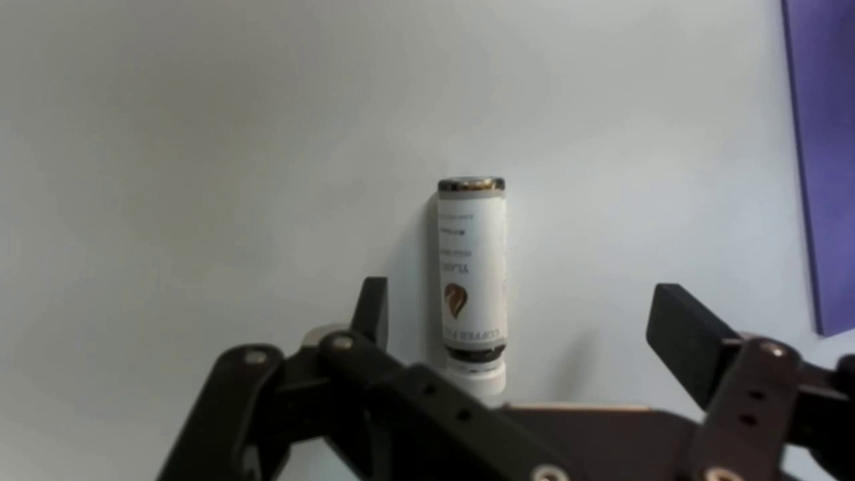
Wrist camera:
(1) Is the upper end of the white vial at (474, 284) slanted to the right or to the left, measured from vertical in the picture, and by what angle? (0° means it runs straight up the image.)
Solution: Left by 2°.
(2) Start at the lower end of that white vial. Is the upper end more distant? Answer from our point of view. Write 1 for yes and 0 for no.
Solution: 0
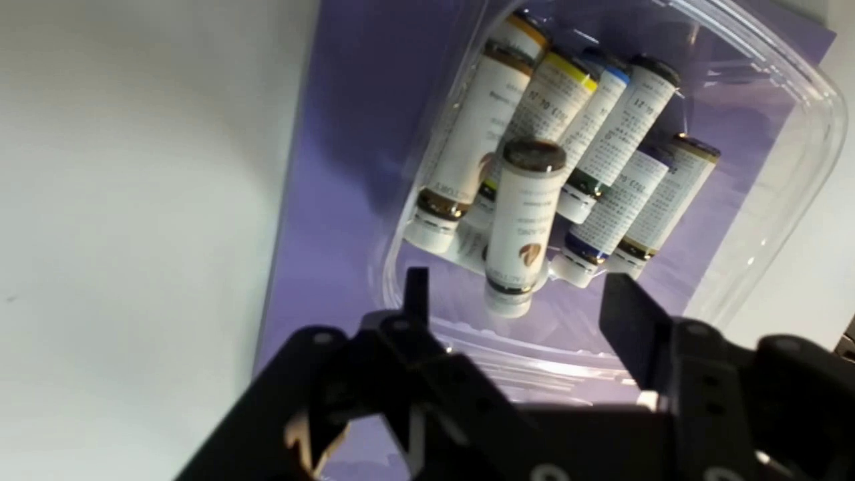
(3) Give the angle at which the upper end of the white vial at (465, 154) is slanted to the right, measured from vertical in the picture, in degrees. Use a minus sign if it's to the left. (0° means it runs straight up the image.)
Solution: 25
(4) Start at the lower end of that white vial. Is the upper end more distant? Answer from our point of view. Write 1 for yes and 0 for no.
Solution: 0
